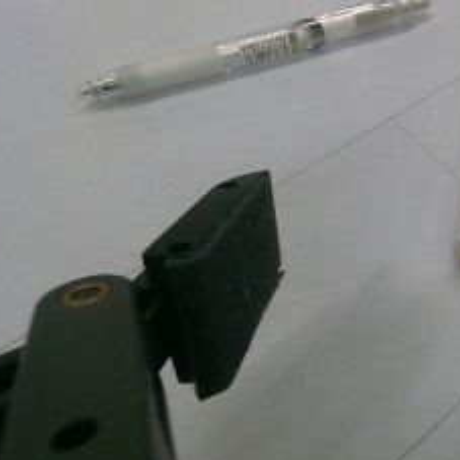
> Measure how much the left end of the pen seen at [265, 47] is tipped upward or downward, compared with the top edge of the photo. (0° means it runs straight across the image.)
13° downward
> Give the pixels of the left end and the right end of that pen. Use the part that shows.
[78, 92] and [431, 8]
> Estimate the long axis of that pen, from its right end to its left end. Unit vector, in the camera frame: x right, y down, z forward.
x=-0.94, y=0.33, z=0.10
